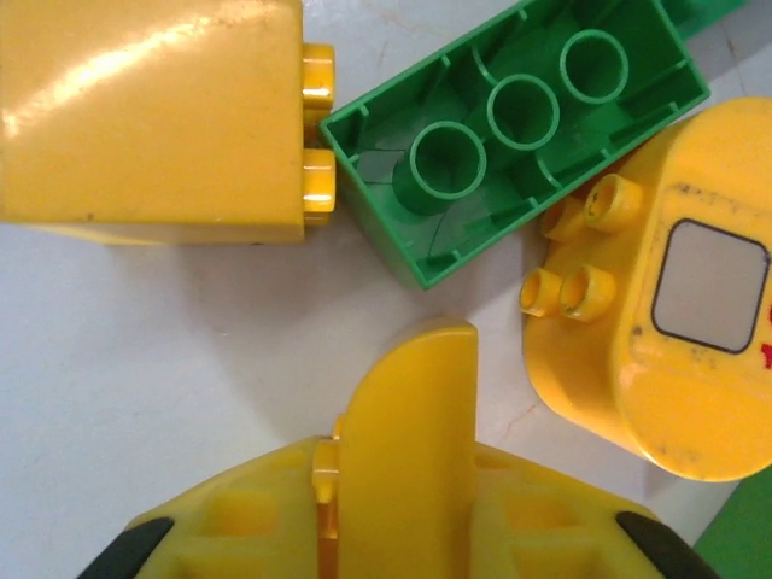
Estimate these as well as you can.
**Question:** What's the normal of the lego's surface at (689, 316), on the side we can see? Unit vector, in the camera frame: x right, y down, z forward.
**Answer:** x=0.14, y=0.01, z=-0.99

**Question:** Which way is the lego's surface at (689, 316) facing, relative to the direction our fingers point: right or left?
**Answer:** right

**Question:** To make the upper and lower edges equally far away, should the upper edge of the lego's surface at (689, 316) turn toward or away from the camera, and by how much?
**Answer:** turn it away from the camera by 4°

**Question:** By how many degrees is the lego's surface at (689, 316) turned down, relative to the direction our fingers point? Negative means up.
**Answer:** -25

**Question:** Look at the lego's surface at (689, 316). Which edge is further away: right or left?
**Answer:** the right edge

